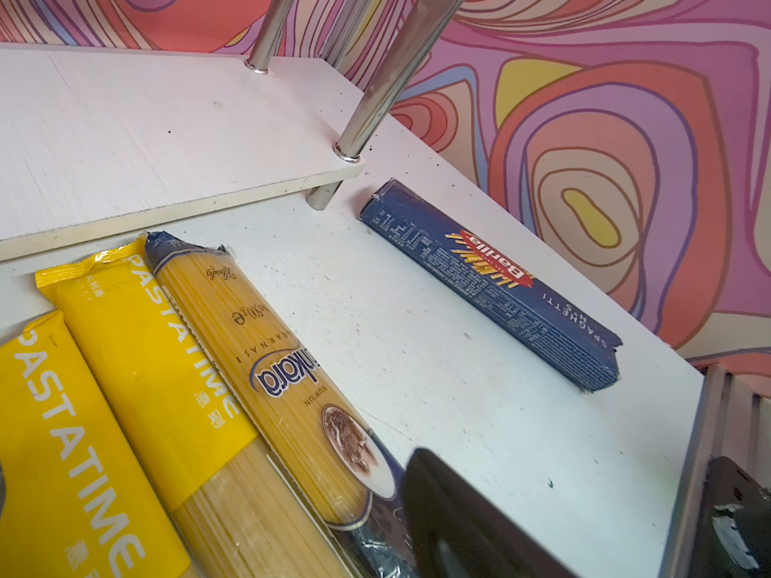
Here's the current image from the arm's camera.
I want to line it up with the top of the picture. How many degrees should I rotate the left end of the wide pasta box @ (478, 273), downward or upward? Turn it 37° downward
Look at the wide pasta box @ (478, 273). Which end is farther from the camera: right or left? The right end
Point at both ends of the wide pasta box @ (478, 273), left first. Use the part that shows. (373, 195) and (620, 378)
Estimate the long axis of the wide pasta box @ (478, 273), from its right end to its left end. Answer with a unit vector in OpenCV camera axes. (-0.77, -0.63, -0.12)
